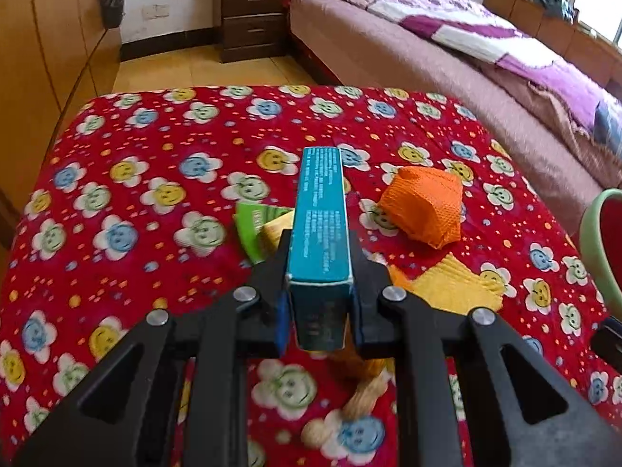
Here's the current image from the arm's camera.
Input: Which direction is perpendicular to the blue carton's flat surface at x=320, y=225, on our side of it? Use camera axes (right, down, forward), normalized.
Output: [-0.02, -0.71, -0.70]
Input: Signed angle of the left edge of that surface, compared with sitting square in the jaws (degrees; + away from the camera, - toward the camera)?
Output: 0
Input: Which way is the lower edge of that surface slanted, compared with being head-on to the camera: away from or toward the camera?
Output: Toward
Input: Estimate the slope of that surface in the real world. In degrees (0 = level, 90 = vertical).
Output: 15°
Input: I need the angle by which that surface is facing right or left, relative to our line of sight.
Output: 0°
